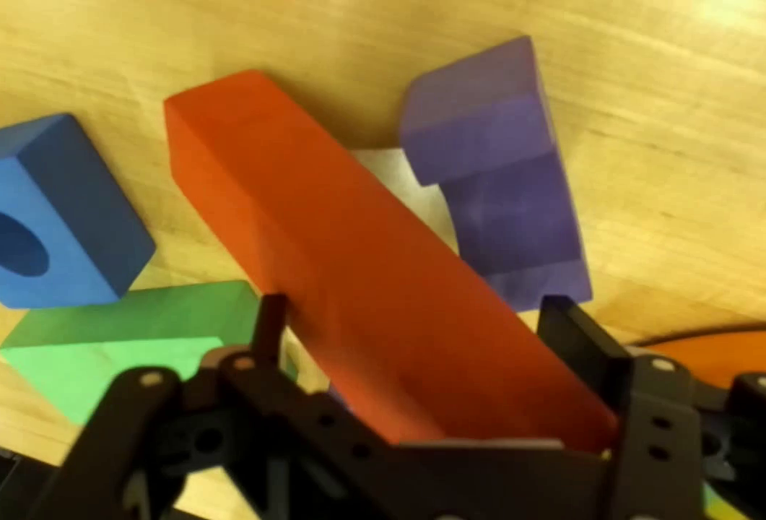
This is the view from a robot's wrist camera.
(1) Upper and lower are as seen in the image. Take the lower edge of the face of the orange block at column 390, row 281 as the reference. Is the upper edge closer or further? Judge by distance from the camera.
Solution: Further
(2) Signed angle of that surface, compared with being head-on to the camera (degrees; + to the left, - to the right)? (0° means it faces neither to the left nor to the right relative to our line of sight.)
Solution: -10
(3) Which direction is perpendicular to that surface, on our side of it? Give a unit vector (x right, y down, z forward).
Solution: (0.13, -0.56, -0.82)
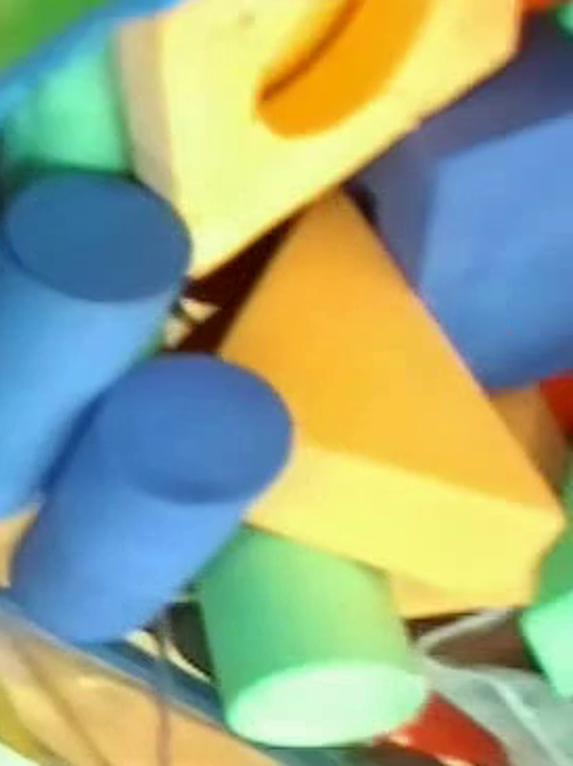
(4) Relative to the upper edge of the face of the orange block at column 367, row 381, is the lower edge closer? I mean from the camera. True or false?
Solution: True
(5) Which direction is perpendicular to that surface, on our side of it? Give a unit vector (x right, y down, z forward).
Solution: (0.26, -0.60, -0.76)
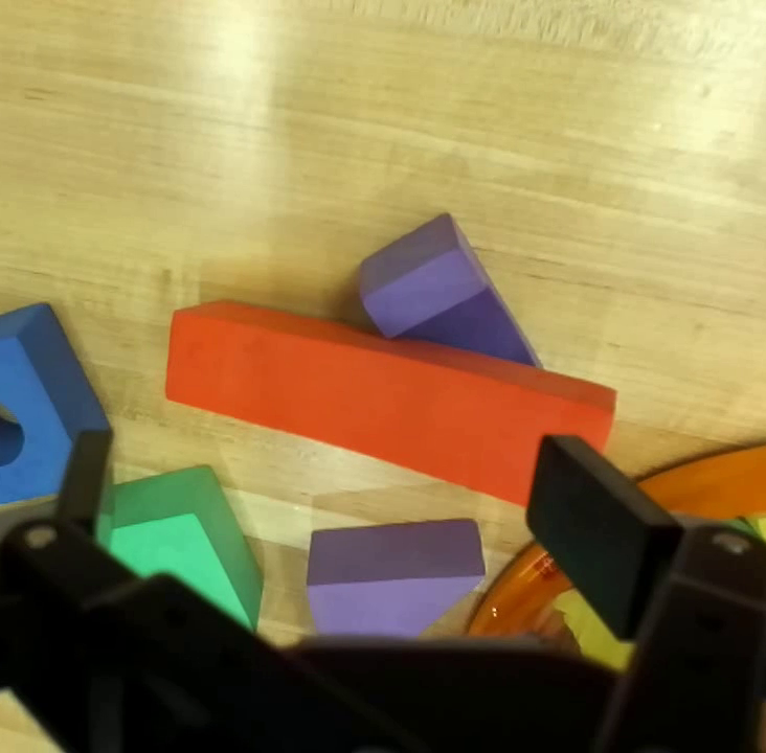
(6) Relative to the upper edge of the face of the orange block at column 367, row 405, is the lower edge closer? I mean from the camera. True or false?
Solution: False
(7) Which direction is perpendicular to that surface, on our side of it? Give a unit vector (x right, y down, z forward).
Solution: (-0.24, 0.32, -0.92)
